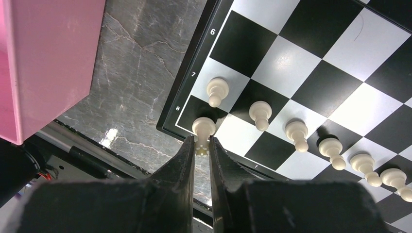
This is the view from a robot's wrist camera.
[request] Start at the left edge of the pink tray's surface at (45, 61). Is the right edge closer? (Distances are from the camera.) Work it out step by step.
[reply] Normal (right, down, forward): [0.89, 0.44, 0.12]
Result: No
